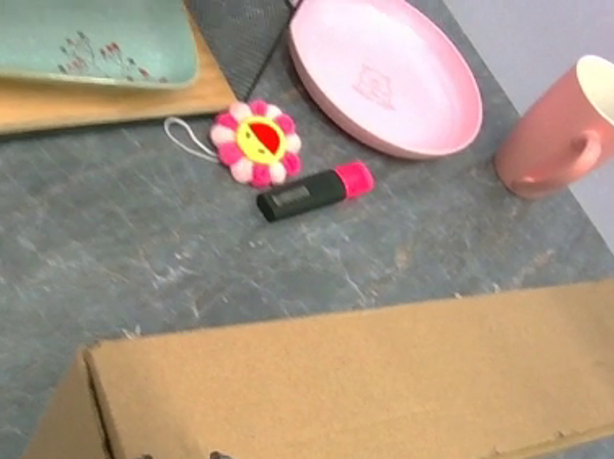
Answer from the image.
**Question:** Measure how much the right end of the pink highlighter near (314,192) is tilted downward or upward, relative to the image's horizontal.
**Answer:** 18 deg up

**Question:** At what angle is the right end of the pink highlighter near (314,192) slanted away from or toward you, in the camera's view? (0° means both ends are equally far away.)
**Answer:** 42 deg away

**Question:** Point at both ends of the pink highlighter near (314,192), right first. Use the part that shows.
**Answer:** (372,173) and (258,209)

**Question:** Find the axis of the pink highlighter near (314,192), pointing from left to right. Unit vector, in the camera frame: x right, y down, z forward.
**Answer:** x=0.73, y=-0.24, z=0.65

